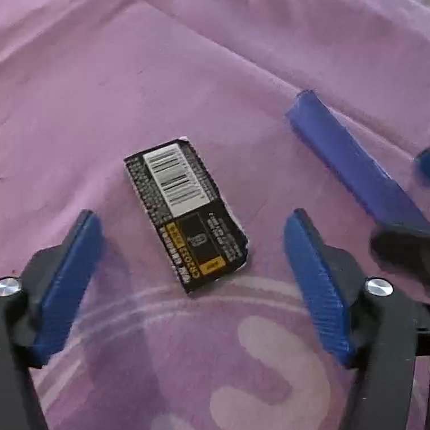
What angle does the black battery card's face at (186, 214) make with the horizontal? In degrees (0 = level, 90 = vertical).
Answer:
2 deg.
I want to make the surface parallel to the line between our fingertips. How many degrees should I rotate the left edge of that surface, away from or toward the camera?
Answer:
Turn it 2 deg toward the camera.
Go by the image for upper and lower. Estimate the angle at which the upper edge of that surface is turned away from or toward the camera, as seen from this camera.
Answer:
22 deg away from the camera.
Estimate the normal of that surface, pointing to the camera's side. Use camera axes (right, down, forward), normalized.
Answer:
x=0.04, y=-0.37, z=-0.93
